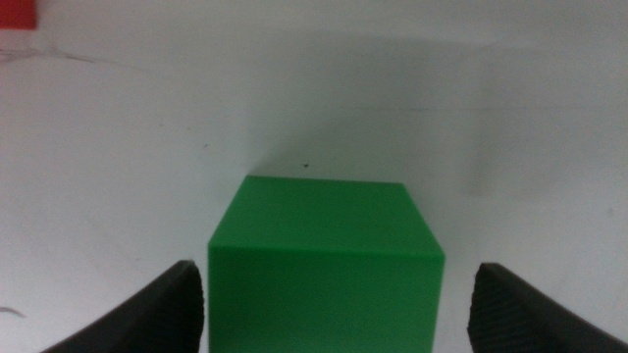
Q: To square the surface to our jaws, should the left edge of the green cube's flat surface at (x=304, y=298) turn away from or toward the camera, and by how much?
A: turn it 2 deg away from the camera
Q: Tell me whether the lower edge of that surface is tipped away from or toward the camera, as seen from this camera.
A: away
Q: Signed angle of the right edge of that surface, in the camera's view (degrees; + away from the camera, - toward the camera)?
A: 1
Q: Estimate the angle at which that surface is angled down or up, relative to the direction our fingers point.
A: 6 deg up
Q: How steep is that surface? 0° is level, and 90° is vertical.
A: 6 deg
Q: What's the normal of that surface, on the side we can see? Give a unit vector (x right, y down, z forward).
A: (0.03, 0.25, -0.97)
